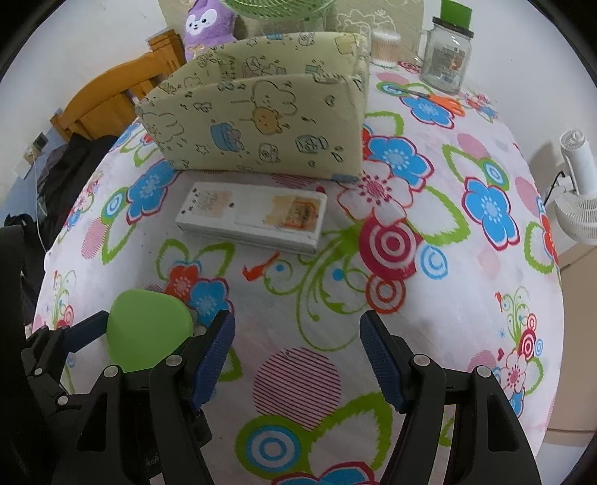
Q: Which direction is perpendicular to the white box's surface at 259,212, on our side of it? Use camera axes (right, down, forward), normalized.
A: x=-0.11, y=-0.43, z=-0.89
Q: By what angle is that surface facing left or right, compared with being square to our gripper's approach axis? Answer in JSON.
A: {"direction": "left", "degrees": 9}
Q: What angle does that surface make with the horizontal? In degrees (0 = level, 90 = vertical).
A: 1°
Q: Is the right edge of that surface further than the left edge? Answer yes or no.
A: no
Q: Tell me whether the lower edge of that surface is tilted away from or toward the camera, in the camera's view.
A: toward
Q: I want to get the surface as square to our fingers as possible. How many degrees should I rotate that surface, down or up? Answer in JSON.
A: {"turn": "down", "degrees": 37}
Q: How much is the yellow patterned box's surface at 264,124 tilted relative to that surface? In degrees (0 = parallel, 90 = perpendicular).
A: 89°
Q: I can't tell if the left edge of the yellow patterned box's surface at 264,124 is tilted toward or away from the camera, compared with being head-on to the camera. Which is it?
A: away
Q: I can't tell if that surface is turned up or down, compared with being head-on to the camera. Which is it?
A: down
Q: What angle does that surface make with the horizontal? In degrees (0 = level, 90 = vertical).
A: 89°
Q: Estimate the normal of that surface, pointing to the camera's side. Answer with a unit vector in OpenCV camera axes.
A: x=-0.25, y=0.87, z=-0.42
